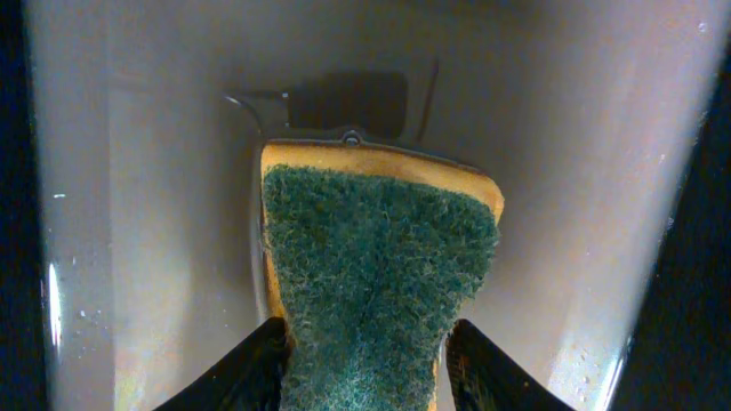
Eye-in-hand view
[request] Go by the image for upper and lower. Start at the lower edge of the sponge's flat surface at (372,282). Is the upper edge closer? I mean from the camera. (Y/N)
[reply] Y
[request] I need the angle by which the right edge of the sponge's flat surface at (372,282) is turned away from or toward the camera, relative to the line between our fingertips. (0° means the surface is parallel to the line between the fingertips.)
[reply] away from the camera by 2°
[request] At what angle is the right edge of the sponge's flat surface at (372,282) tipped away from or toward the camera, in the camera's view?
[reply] away from the camera by 3°
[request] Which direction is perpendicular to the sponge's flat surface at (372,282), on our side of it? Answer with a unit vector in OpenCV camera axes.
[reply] (0.02, 0.12, -0.99)
